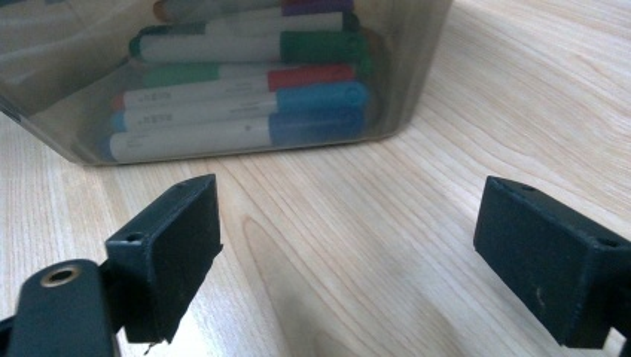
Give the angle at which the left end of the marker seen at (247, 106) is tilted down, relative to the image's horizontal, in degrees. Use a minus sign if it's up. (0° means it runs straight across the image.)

7

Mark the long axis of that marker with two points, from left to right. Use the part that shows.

(111, 124) and (367, 91)

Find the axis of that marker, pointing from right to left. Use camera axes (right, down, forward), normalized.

(-0.99, 0.11, 0.04)

